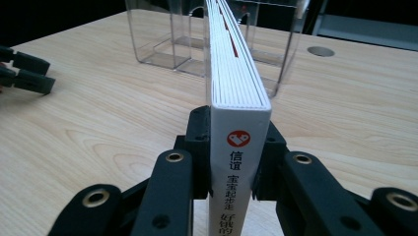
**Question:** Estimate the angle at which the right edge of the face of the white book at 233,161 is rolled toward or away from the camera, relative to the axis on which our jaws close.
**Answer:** 0 deg.

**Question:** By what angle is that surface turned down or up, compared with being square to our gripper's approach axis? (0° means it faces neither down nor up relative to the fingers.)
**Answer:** Down by 15 deg.

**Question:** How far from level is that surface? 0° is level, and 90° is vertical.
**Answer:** 83 deg.

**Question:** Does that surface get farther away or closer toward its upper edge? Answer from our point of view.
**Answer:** Closer.

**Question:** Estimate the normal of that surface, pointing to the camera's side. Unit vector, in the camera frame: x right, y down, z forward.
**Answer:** [0.01, 0.55, -0.84]

